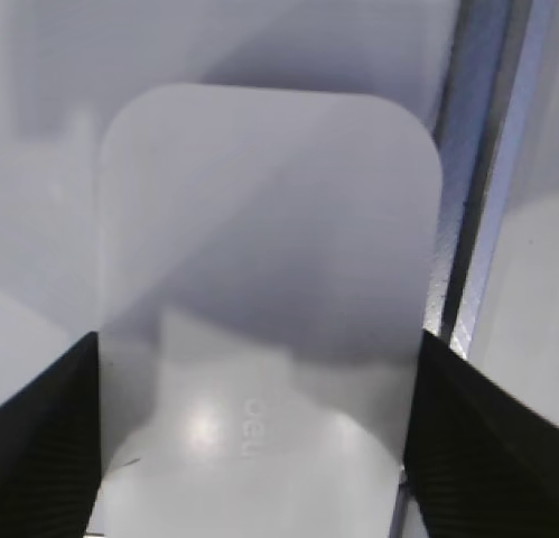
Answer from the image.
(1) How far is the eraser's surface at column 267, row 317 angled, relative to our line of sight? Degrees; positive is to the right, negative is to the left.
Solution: 3
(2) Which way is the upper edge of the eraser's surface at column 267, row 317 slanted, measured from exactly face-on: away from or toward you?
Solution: toward
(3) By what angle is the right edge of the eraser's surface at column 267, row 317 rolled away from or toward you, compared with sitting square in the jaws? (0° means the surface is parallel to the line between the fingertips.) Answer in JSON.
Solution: {"direction": "away", "degrees": 1}
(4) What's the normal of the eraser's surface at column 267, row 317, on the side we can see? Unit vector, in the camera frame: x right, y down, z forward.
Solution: (0.08, 0.25, -0.97)
